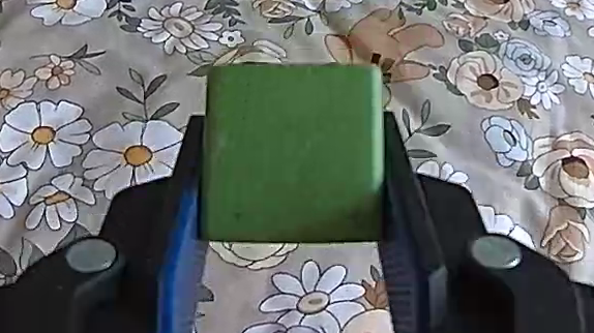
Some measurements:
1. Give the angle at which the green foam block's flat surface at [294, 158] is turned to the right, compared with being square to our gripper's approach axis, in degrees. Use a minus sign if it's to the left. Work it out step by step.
Normal (right, down, forward): [0.01, 0.01, -1.00]
Fingers: [-0.01, -0.52, 0.85]
Result: -1
